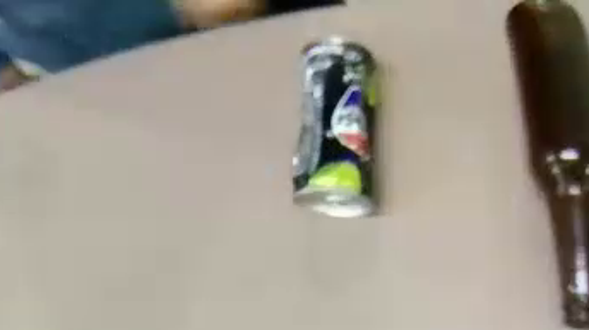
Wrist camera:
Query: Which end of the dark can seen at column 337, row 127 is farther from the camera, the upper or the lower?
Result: Upper
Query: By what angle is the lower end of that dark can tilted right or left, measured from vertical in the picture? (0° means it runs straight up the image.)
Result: Left by 2 degrees
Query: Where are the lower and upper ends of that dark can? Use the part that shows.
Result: column 333, row 216 and column 338, row 38
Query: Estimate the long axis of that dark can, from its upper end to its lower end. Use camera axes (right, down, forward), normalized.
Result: [-0.08, 0.93, -0.36]
